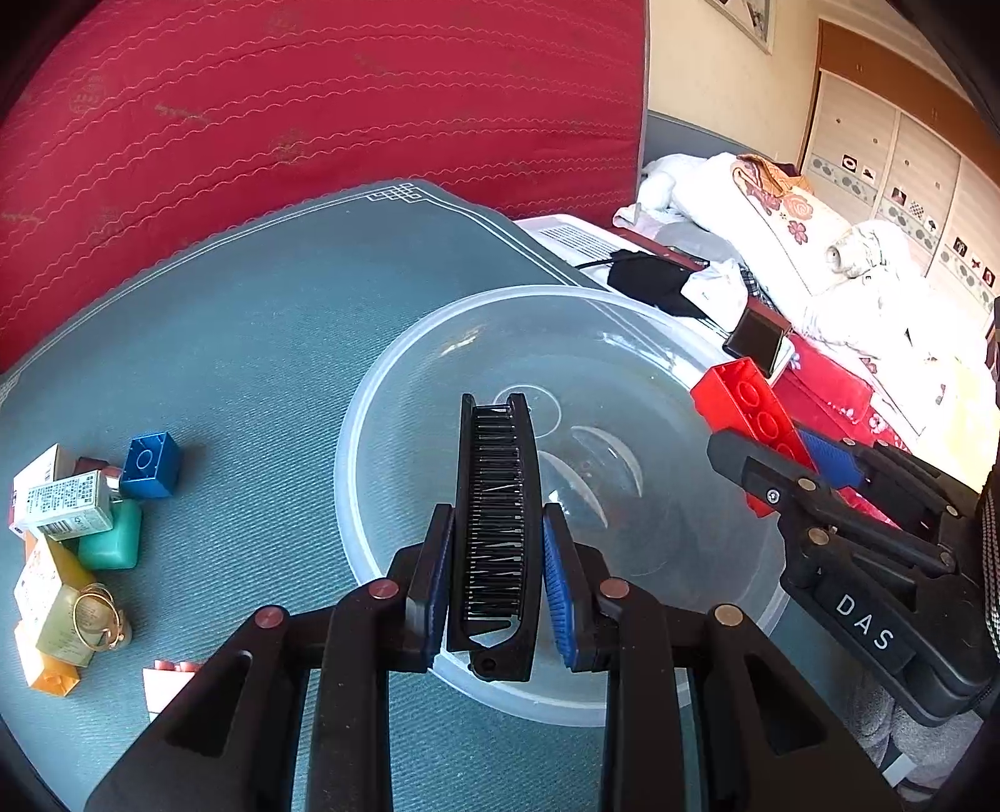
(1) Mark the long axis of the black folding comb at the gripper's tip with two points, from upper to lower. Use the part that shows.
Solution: (497,393) and (494,682)
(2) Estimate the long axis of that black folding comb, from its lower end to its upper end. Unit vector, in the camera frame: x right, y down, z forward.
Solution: (0.00, -0.77, 0.63)
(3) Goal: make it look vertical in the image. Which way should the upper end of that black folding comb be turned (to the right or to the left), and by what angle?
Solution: Turn it left by 1°.
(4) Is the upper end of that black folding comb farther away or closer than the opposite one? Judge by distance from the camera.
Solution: Farther away.
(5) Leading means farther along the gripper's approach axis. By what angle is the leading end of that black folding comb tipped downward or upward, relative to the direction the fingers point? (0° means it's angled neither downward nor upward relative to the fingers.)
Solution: Up by 37°.
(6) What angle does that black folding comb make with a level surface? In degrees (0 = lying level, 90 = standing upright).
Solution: 2°.
